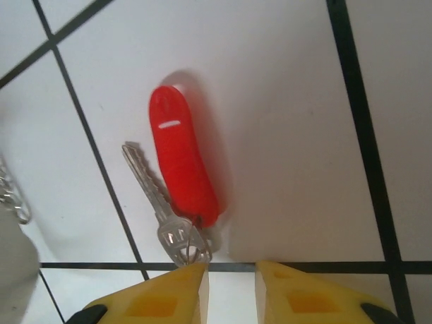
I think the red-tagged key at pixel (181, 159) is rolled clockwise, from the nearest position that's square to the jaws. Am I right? No.
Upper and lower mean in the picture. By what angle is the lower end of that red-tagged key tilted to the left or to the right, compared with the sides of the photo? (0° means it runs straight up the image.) 15° to the right.
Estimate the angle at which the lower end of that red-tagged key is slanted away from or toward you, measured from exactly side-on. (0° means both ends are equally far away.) 8° away from me.
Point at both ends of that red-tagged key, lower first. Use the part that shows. (200, 229) and (161, 86)
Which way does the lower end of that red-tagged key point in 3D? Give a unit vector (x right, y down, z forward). (0.23, 0.96, 0.17)
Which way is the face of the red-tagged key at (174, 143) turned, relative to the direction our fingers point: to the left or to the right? To the left.
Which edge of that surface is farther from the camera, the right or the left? The left edge.
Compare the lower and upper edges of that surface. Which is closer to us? The upper edge.
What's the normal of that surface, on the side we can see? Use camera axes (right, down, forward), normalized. (-0.55, 0.25, -0.80)
